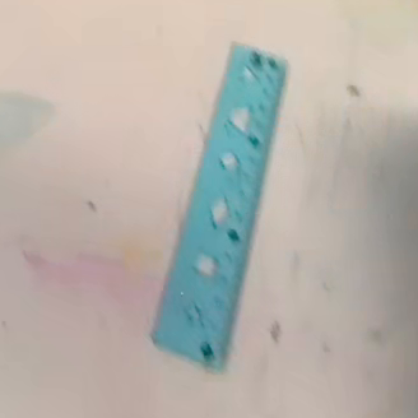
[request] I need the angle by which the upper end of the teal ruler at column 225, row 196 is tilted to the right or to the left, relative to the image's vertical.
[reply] to the right by 13°
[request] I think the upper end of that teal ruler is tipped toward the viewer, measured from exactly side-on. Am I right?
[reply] nope
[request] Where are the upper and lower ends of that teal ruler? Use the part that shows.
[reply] column 259, row 51 and column 186, row 359
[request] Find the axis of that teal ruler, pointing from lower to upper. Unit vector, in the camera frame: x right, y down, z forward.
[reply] (0.25, -0.78, 0.57)
